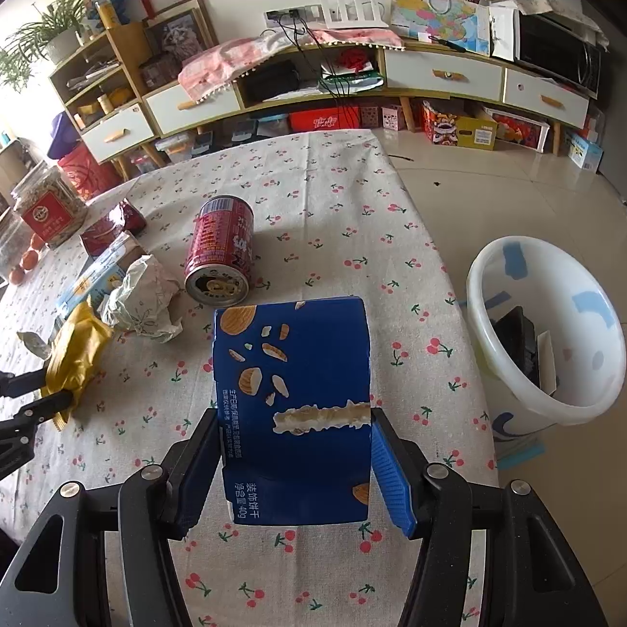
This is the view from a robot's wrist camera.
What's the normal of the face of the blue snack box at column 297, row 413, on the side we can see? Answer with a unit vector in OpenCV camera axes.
(0.00, -0.19, -0.98)
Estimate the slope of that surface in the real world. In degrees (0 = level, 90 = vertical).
24 deg
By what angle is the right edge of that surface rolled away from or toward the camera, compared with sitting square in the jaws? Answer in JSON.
{"direction": "toward", "degrees": 4}
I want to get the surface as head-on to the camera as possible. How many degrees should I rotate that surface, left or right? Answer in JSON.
{"turn": "right", "degrees": 3}
